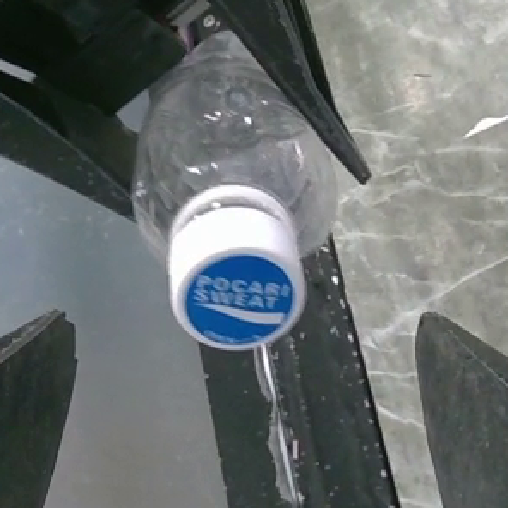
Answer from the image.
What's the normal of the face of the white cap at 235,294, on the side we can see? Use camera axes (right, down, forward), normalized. [0.10, 0.47, -0.88]
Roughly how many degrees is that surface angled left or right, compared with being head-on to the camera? 5 degrees right
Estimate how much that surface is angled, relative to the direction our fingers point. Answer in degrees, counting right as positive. 8
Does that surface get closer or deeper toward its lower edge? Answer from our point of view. Deeper
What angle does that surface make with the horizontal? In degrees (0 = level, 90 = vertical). 56 degrees
